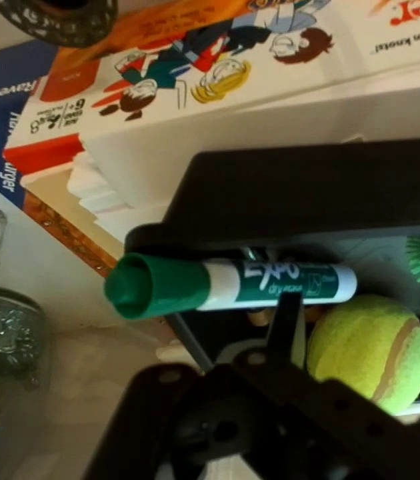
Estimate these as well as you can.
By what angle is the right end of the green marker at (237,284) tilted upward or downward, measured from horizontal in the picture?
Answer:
up by 2°
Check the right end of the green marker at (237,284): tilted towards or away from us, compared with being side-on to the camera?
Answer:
away
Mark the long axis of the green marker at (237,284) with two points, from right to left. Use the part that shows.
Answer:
(356,280) and (104,288)
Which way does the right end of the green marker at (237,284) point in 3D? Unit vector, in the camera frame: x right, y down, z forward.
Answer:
x=0.72, y=0.06, z=0.69
